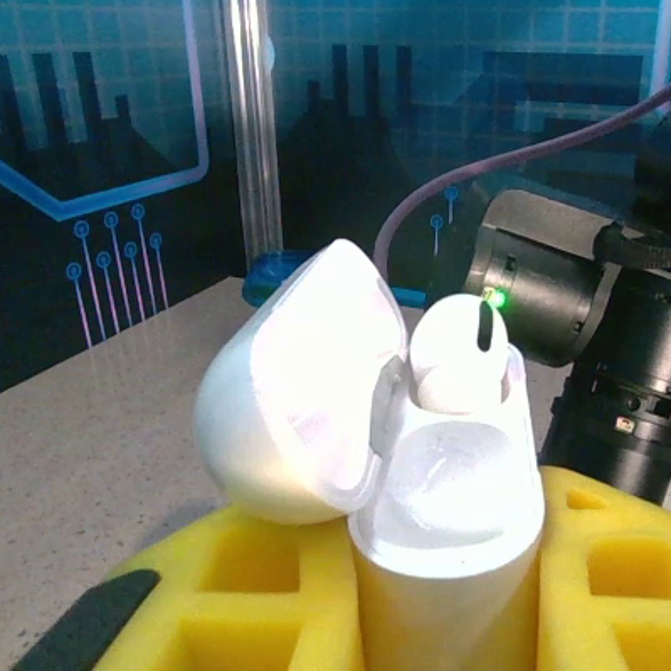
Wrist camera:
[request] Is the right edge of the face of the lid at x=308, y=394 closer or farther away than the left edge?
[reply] farther away
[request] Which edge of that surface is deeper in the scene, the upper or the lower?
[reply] upper
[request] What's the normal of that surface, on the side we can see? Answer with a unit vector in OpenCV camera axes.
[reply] x=0.79, y=-0.50, z=-0.37
